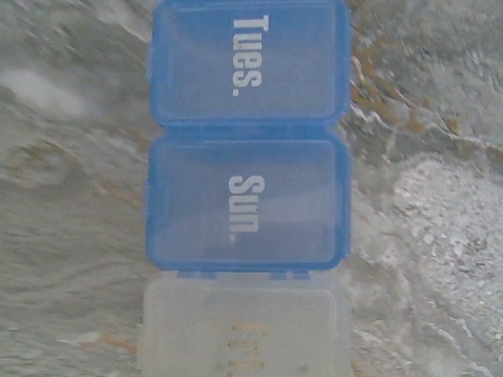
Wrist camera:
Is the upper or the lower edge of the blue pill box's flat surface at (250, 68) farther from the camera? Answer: Upper.
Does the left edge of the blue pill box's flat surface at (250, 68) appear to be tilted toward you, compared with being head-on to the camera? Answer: No.
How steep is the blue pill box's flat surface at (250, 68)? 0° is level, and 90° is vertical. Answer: 19 deg.
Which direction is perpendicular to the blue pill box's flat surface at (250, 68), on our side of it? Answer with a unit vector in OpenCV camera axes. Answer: [-0.21, -0.22, -0.95]
